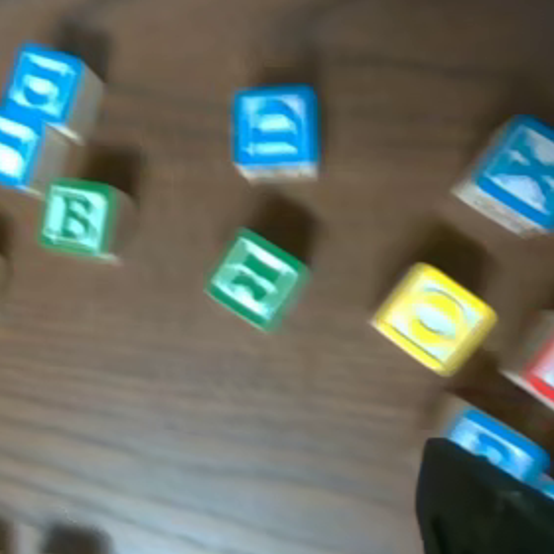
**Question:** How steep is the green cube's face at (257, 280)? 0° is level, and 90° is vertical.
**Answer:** 0 degrees

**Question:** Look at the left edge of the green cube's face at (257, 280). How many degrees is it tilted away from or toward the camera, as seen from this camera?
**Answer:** away by 5 degrees

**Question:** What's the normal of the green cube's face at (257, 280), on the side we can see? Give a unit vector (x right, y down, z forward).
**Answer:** x=-0.05, y=-0.03, z=-1.00

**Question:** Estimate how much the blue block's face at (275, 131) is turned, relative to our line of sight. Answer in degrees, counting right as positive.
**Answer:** -4

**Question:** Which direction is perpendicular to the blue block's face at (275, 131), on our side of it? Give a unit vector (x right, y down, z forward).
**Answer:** x=-0.06, y=-0.05, z=-1.00

